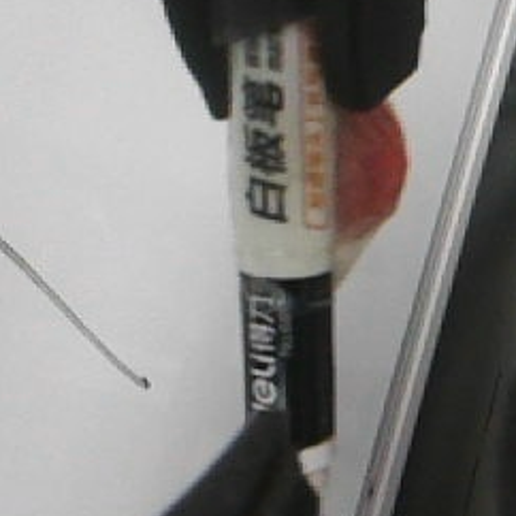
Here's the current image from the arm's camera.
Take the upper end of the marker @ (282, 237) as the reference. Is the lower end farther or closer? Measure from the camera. Farther
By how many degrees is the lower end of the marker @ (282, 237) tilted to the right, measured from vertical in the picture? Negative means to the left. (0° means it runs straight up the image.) 2
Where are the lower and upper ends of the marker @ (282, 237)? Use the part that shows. (290, 449) and (273, 24)
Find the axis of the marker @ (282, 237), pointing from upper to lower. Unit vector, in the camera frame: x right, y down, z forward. [0.04, 0.95, 0.29]
